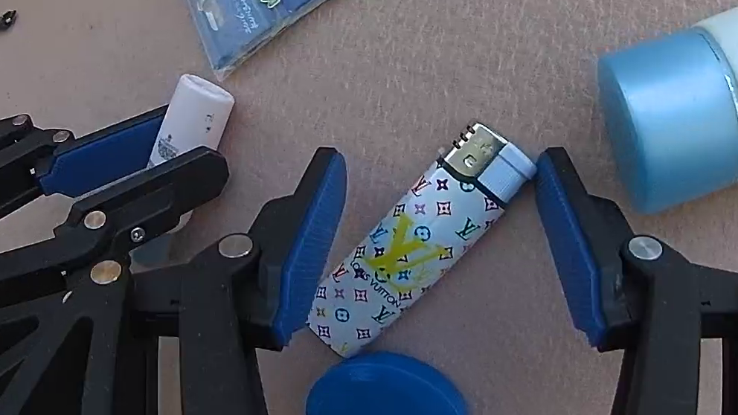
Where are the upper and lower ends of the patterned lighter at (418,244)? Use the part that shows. (511,142) and (320,339)
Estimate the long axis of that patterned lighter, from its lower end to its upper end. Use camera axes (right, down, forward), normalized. x=0.64, y=-0.71, z=-0.28
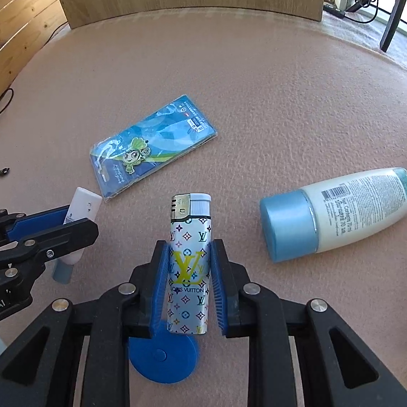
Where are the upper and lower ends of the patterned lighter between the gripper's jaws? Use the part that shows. (192,193) and (186,334)
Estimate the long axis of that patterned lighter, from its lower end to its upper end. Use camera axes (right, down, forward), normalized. x=0.02, y=-0.97, z=0.24
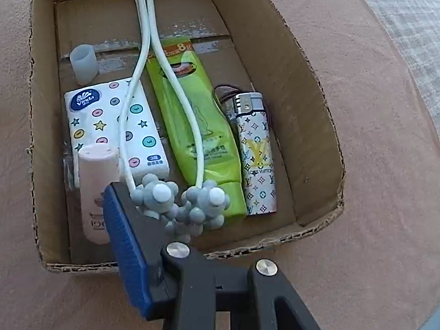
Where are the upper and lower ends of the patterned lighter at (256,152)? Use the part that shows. (245,91) and (261,214)
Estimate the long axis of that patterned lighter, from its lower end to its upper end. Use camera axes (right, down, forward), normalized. x=-0.11, y=-0.97, z=0.22
